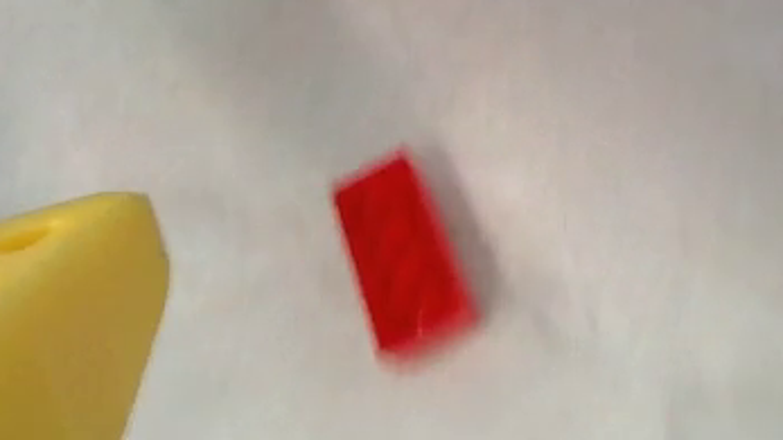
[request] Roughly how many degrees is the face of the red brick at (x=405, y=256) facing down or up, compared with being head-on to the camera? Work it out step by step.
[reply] Normal (right, down, forward): (-0.34, -0.33, -0.88)
Result: 18° up
